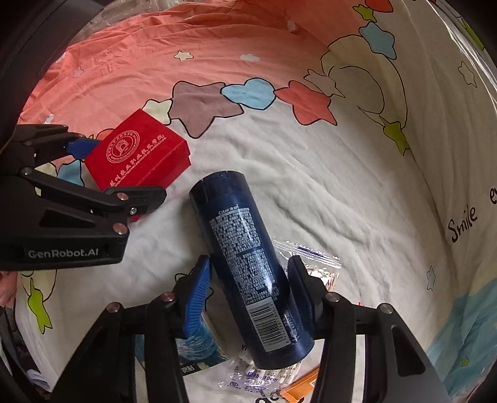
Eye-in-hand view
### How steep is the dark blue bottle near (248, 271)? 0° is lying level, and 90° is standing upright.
6 degrees

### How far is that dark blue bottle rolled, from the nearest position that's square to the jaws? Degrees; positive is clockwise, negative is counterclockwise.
-25

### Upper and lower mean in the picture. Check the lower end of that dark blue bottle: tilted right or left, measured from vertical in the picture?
Right

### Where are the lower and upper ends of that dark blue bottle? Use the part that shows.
(288, 366) and (213, 173)

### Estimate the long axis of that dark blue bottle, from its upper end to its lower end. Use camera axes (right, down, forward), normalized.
[0.35, 0.86, -0.37]

